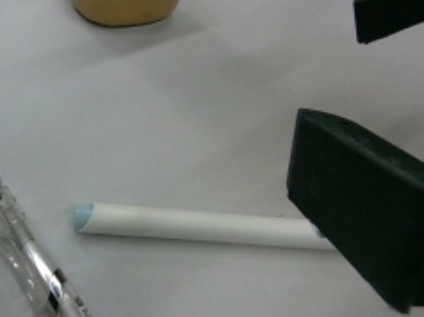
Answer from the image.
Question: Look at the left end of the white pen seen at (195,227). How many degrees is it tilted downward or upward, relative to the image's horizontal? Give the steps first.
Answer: Ends: left (73,217); right (334,237)
Result: up by 4 degrees

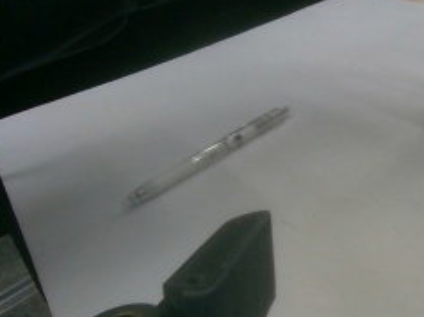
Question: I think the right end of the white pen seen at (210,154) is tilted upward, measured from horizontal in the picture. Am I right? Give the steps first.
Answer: Ends: right (288,109); left (123,205)
Result: yep

